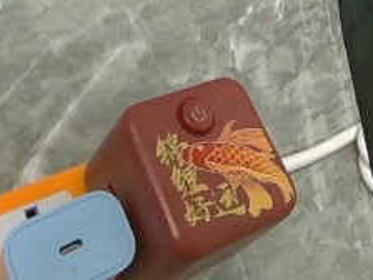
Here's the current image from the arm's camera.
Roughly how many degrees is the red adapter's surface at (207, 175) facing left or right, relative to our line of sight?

23° right.

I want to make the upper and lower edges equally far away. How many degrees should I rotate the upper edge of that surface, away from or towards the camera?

Turn it 20° towards the camera.

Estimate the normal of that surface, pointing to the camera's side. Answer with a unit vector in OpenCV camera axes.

(0.35, -0.36, -0.86)

